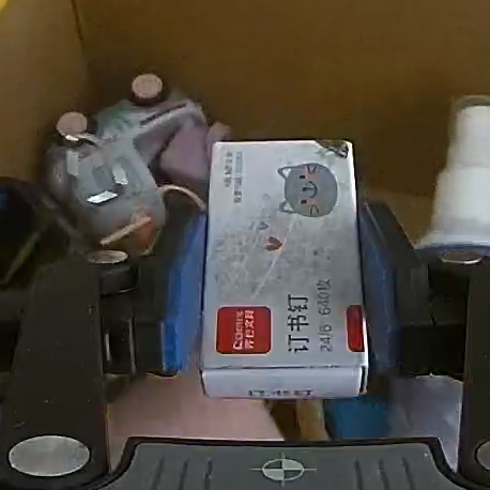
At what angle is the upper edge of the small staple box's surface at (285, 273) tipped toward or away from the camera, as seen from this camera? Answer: 34° away from the camera.
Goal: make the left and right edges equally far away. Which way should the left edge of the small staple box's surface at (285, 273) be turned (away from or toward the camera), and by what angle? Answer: Turn it 2° toward the camera.
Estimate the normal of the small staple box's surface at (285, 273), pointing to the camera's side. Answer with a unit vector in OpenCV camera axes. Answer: [-0.06, -0.58, -0.81]
